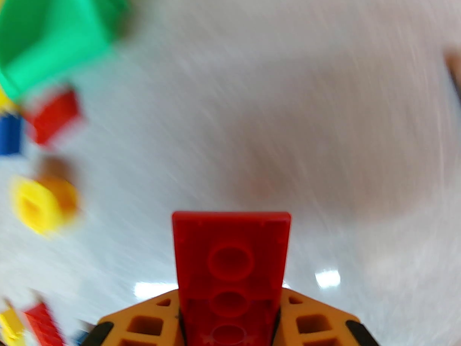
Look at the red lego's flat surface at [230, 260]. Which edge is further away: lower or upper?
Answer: lower
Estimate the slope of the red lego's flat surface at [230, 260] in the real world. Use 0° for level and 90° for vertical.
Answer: 9°
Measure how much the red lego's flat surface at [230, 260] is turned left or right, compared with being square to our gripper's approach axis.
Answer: left by 1°
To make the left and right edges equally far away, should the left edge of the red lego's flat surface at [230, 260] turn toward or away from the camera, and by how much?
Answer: turn it away from the camera by 1°
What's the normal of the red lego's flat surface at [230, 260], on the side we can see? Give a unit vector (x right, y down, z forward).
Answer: [0.01, 0.11, -0.99]
